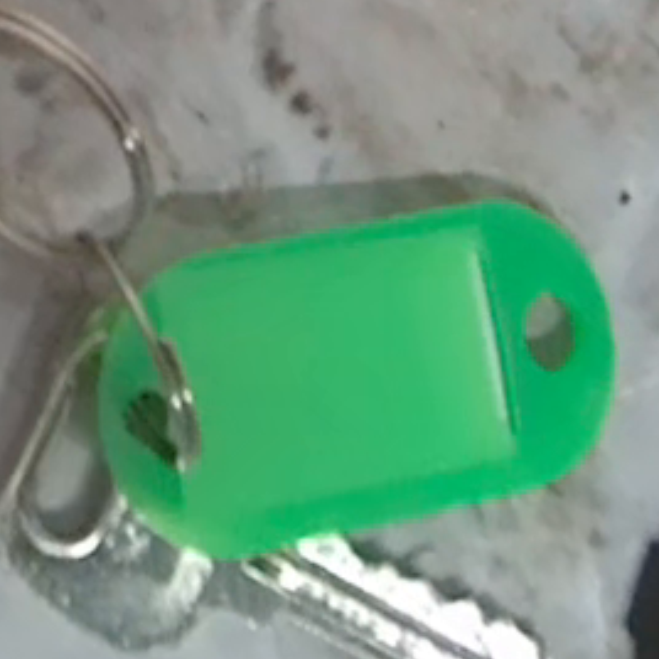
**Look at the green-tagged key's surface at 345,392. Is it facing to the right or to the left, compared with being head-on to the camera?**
to the right

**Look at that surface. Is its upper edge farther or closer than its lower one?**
closer

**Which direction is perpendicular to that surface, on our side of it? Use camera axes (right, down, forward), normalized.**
[0.52, 0.12, -0.85]

